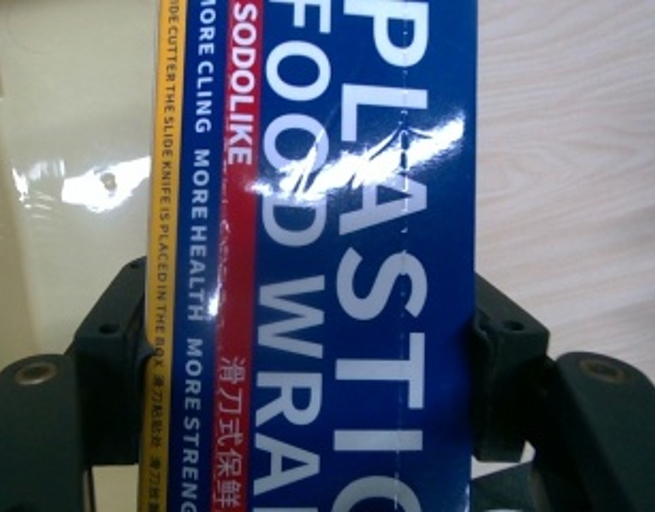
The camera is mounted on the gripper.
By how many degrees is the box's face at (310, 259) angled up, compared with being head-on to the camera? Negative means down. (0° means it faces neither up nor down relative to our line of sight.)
3
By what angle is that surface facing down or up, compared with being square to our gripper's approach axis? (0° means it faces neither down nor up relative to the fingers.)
Up by 21°.
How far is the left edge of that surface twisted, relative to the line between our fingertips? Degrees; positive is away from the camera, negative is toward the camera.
-2
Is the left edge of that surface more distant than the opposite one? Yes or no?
No.
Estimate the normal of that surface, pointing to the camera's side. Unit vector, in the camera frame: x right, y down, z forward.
[0.21, -0.06, -0.98]
